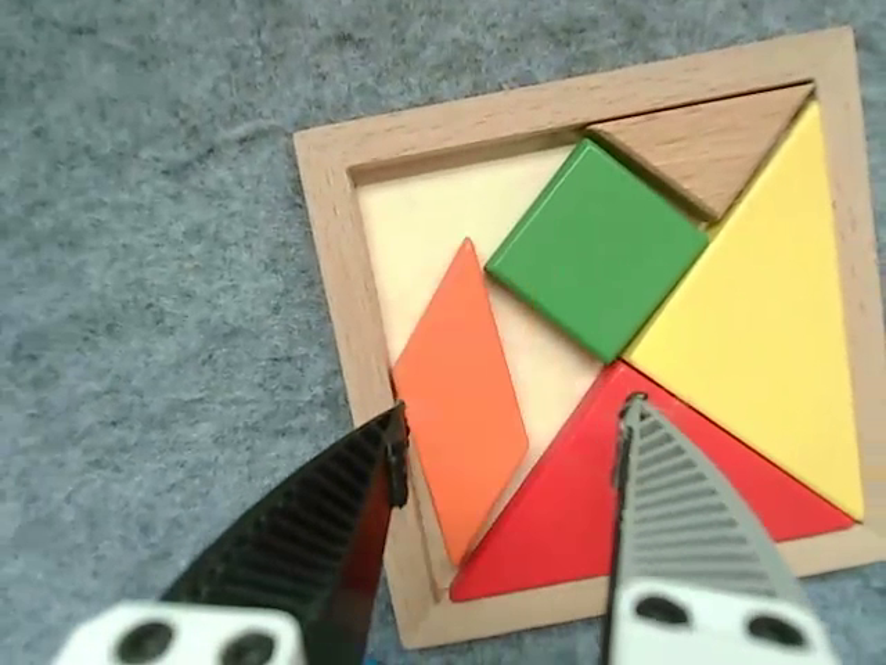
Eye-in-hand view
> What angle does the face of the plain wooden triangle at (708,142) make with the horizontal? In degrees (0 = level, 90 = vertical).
3 deg
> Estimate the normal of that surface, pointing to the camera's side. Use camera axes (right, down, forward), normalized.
[0.01, 0.09, -1.00]
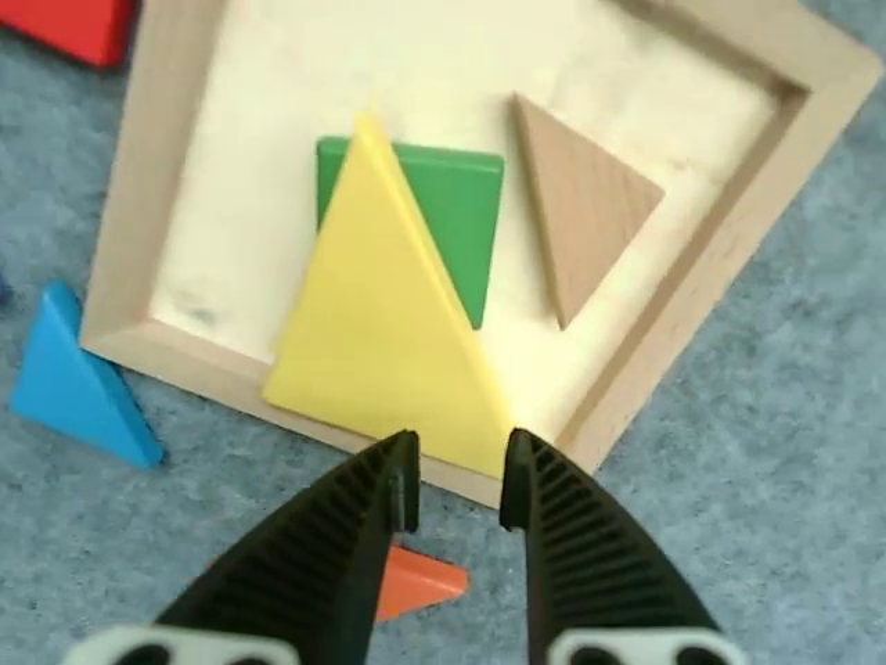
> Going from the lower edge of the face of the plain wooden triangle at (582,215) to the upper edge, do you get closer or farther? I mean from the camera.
Closer
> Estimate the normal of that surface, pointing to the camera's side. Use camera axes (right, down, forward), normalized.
[-0.01, 0.46, -0.89]
